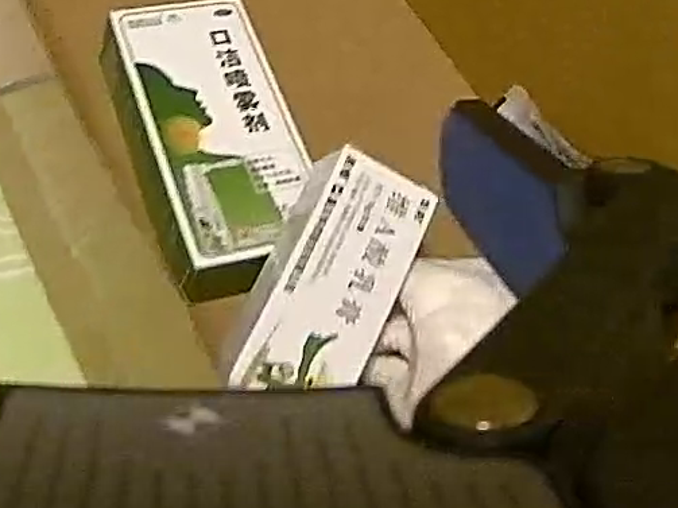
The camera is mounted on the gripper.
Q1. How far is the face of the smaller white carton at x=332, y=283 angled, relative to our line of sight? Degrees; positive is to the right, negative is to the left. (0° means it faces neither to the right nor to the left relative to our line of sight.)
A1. 21

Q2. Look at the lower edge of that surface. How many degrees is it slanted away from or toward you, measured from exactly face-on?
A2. 8 degrees toward

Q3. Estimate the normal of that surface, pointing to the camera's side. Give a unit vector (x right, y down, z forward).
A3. x=0.36, y=-0.16, z=-0.92

